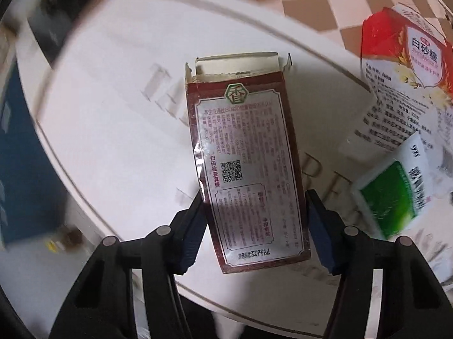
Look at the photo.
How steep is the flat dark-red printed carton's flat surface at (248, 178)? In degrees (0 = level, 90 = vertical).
1°
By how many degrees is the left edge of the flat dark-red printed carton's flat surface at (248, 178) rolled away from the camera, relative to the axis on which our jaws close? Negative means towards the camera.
-2
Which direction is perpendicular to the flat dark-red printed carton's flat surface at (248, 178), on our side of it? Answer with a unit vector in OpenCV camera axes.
x=-0.11, y=0.07, z=-0.99
